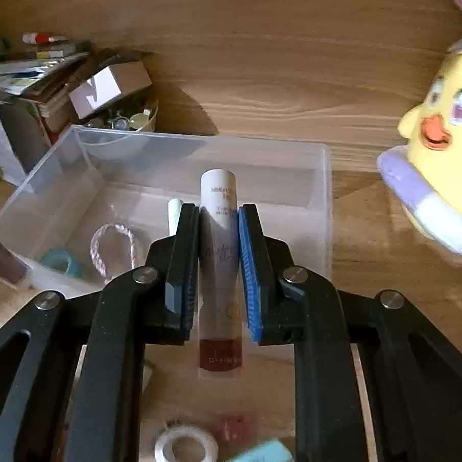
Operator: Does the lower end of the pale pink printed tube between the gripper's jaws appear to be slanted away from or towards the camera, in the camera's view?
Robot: towards
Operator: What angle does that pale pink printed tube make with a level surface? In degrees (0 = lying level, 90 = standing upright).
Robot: 17°
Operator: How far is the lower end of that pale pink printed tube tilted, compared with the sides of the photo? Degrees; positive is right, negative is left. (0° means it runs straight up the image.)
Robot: 1
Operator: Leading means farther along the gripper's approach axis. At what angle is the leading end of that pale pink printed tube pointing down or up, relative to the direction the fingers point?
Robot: 39° up
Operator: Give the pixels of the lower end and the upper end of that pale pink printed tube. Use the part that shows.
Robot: (221, 375) and (217, 169)
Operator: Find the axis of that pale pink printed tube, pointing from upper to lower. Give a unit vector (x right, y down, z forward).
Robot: (0.03, 0.94, -0.33)
